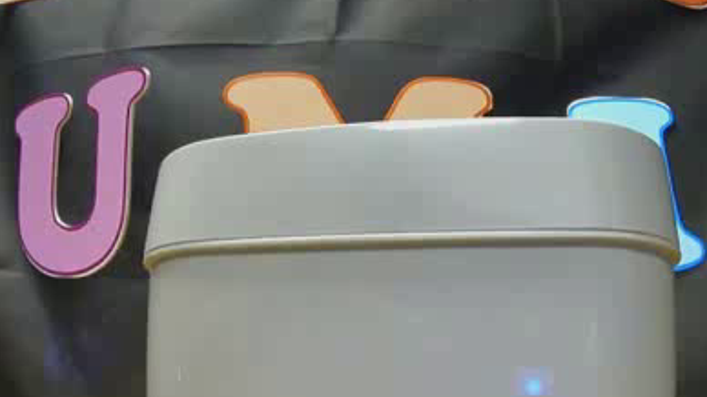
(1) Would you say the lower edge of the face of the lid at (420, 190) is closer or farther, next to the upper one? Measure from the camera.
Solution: Closer.
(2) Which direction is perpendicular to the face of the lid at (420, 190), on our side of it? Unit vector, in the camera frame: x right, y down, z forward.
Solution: x=-0.15, y=-0.32, z=-0.94
